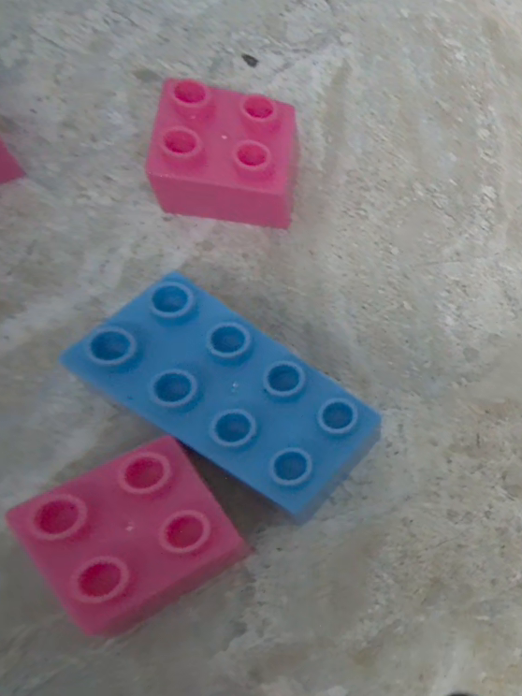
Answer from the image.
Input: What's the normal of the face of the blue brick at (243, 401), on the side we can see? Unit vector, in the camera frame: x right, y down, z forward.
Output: x=-0.09, y=-0.40, z=-0.91
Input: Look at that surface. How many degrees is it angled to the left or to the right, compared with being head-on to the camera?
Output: To the left by 7 degrees.
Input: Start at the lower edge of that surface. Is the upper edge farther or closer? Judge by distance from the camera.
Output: Farther.
